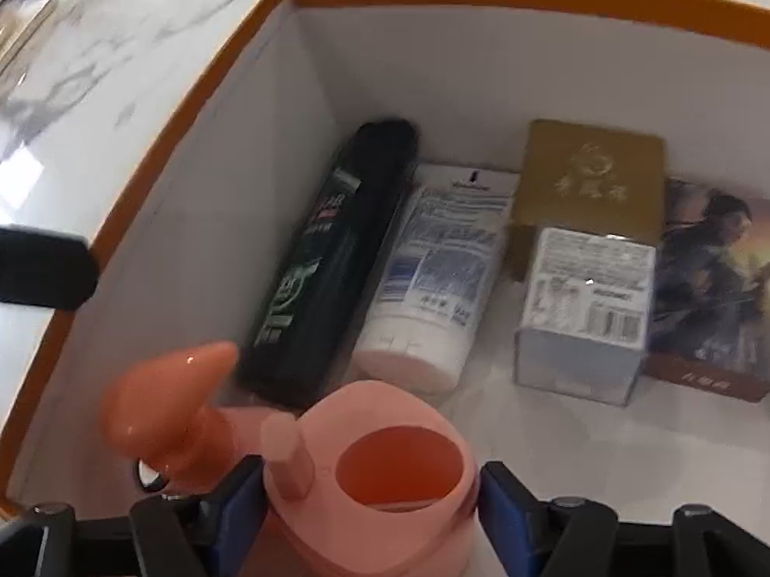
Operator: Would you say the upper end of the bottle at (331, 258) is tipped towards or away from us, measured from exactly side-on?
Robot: away from us
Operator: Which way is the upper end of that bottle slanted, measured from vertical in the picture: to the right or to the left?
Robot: to the right
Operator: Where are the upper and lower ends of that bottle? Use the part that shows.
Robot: (397, 117) and (269, 401)
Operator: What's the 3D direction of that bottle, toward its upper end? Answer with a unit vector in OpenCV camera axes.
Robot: [0.33, -0.84, 0.43]
